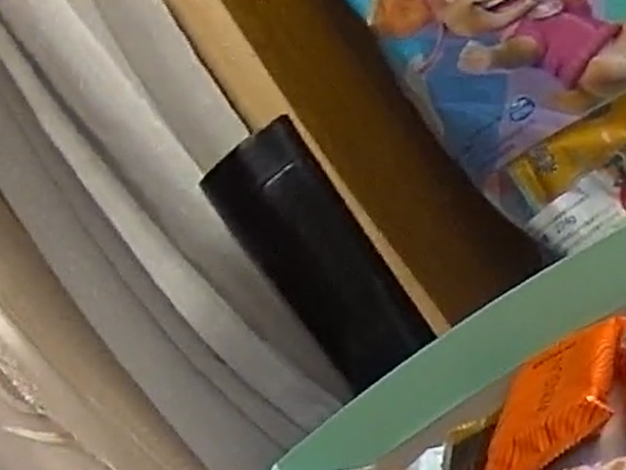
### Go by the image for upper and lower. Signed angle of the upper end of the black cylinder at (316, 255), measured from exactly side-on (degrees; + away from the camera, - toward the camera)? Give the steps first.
Ends: upper (242, 143); lower (396, 368)
Axis, lower to upper (right, down, forward): [-0.59, -0.81, -0.04]
Result: -4

